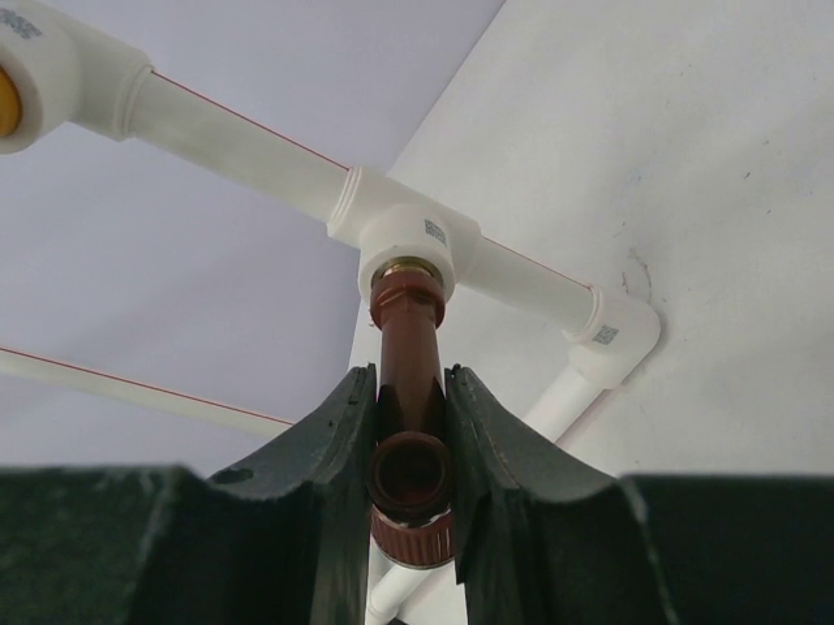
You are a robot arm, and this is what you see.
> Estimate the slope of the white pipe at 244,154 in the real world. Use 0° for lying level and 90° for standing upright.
86°
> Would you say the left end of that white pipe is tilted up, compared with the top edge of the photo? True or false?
true
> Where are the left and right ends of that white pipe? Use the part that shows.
134,100 and 339,199
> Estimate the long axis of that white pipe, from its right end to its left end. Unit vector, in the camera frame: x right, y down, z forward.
x=-0.86, y=-0.36, z=-0.37
